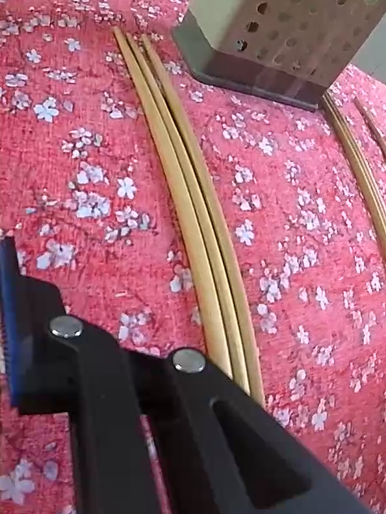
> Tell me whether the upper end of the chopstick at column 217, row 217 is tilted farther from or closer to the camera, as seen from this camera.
farther
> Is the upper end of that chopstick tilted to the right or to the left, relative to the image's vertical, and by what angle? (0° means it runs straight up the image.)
17° left
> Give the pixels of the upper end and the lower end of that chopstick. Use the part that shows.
column 142, row 35 and column 258, row 408
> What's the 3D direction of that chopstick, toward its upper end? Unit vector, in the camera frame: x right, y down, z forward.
x=-0.26, y=-0.91, z=0.33
